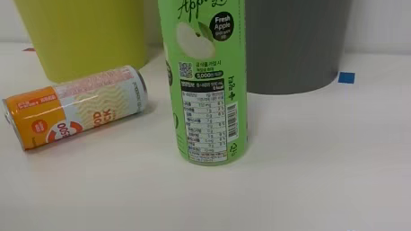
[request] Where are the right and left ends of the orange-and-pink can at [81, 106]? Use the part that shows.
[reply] [144, 84] and [12, 130]
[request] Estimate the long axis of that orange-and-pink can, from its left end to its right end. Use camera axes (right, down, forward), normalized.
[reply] (0.82, -0.34, 0.46)
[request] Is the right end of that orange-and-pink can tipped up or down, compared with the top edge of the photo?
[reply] Up
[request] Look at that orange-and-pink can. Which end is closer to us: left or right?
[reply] The left end
